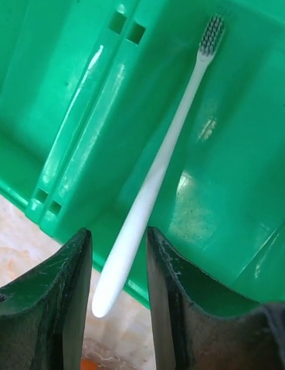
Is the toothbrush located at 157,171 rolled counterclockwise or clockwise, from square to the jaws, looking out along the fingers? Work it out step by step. Ends: upper 221,16; lower 96,317
Axis, lower to upper (right, down, forward): x=0.38, y=-0.92, z=-0.08
Fingers: x=-0.03, y=-0.76, z=0.65
Result: clockwise
